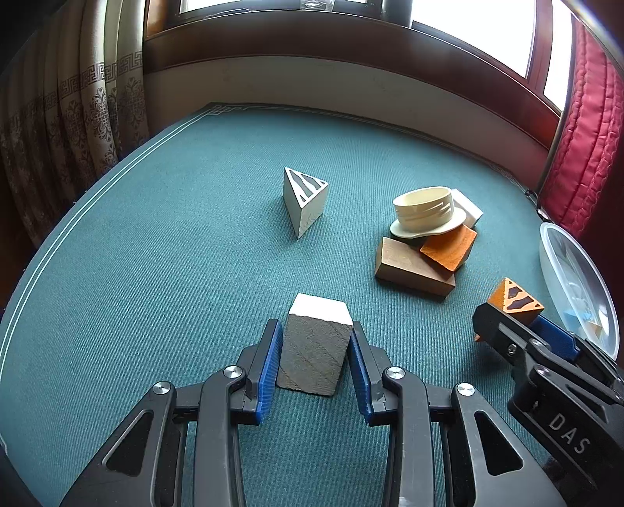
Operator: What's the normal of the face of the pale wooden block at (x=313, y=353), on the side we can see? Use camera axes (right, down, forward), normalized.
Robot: x=-0.12, y=0.04, z=-0.99
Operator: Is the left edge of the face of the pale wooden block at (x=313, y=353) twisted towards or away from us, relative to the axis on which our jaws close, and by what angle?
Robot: away by 8 degrees
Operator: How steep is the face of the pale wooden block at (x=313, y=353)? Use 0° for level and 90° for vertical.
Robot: 46 degrees
